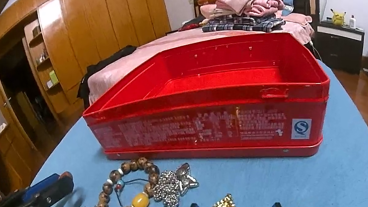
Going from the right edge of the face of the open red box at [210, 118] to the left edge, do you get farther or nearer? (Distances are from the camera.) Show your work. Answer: Normal (right, down, forward): (-0.32, 0.49, -0.81)
Result: Farther
